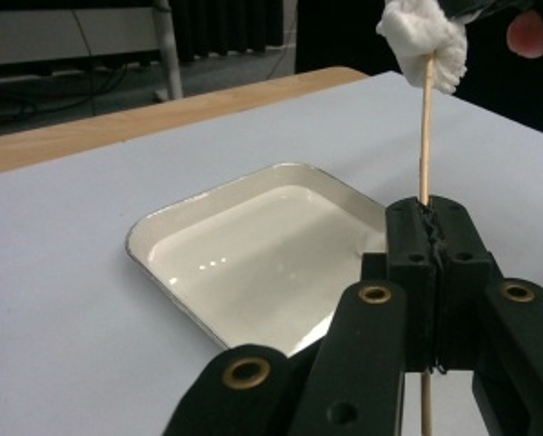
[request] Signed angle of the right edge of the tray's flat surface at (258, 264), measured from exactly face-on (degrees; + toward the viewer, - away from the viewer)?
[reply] 3
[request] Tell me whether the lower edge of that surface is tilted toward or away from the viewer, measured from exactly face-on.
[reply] toward
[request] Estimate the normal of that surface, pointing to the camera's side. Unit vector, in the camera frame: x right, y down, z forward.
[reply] x=0.00, y=-0.78, z=-0.63
